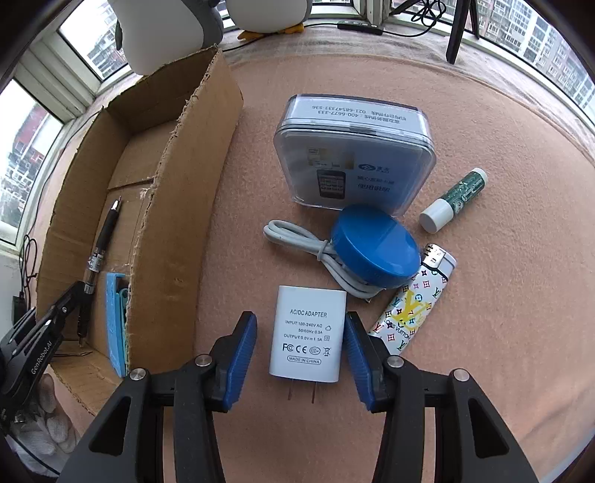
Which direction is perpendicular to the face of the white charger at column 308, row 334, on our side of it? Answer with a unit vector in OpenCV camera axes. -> x=-0.07, y=-0.35, z=-0.93
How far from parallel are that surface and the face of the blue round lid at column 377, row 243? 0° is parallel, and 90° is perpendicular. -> 30 degrees
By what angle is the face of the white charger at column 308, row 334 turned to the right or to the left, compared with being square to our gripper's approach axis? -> left by 4 degrees
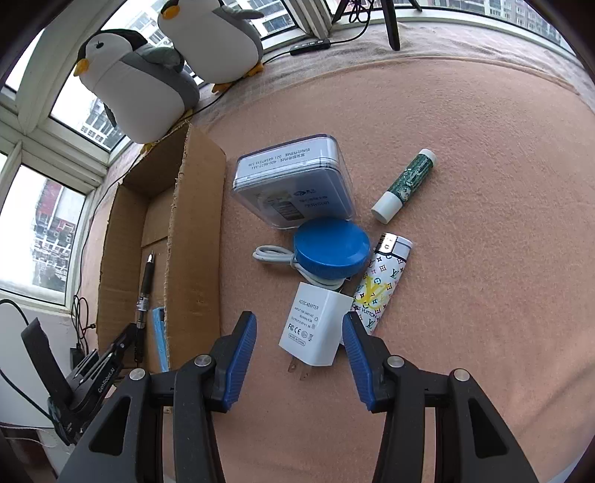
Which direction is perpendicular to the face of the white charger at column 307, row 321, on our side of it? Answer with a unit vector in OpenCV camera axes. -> x=-0.70, y=-0.36, z=-0.61
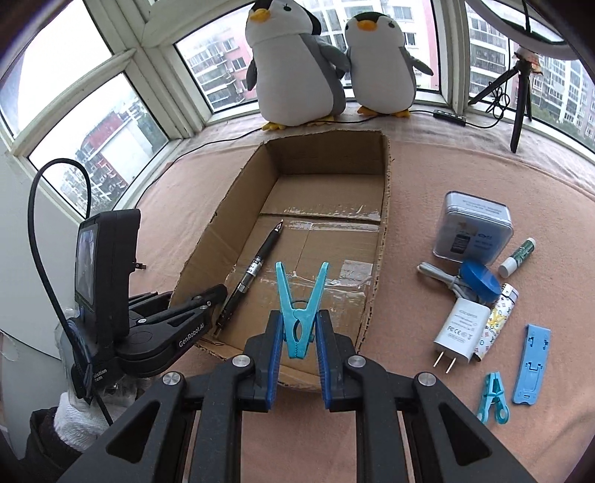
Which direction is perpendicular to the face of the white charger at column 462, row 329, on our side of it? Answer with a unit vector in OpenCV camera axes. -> x=-0.52, y=-0.68, z=-0.52
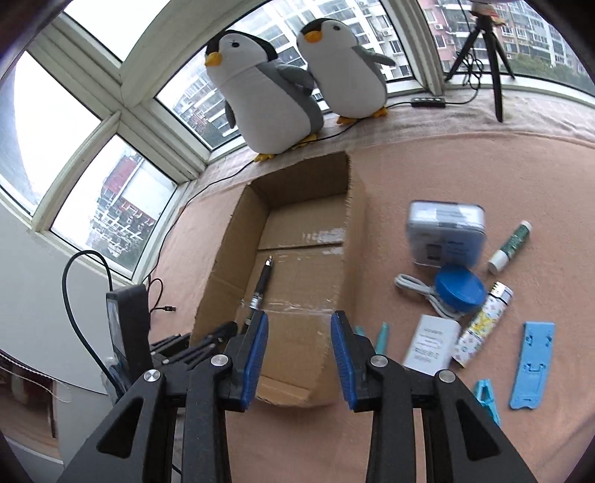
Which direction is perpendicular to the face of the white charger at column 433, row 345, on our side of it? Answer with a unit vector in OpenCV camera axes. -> x=-0.71, y=-0.54, z=-0.45
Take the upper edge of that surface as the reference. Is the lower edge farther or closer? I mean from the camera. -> closer
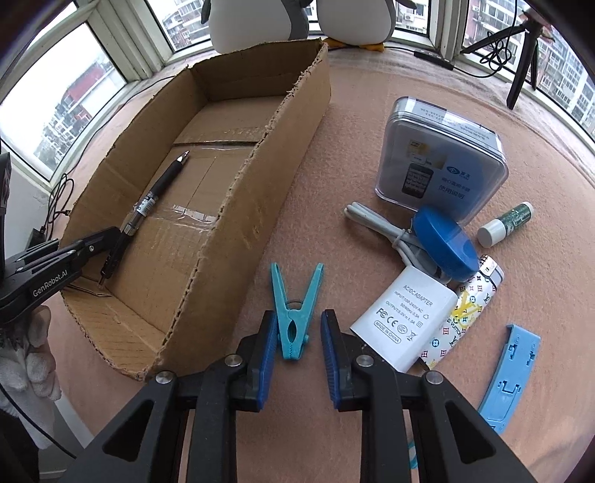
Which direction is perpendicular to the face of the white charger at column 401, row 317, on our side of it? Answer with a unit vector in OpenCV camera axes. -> x=-0.39, y=-0.56, z=-0.73
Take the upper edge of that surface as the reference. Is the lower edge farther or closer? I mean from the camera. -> closer
